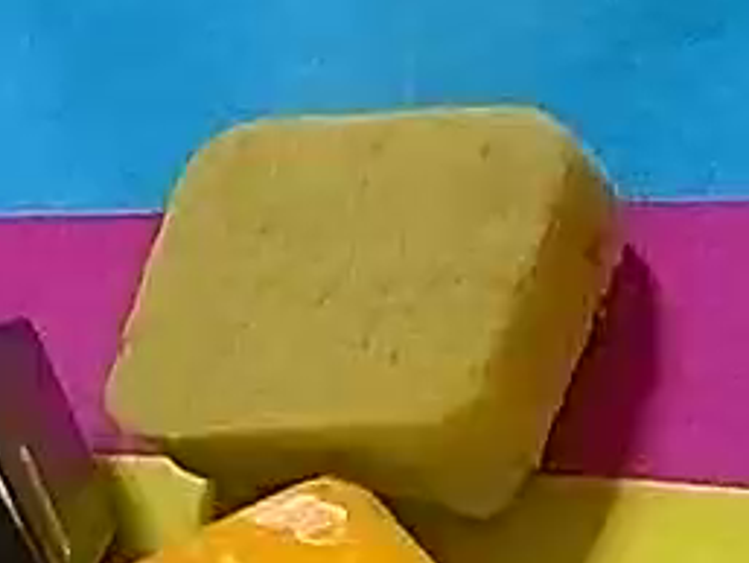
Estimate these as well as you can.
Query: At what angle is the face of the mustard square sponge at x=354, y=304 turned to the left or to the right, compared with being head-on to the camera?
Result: Left by 12°
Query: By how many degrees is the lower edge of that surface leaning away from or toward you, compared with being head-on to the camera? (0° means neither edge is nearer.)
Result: Toward by 18°
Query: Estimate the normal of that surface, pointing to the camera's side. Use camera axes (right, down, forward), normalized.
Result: [-0.19, -0.32, -0.93]
